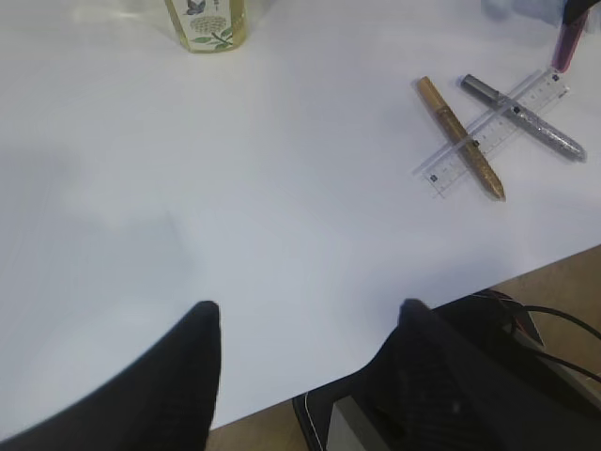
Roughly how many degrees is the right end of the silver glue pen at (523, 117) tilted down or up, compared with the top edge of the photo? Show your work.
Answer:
Ends: right (585, 159); left (464, 78)
Result: Down by 34 degrees
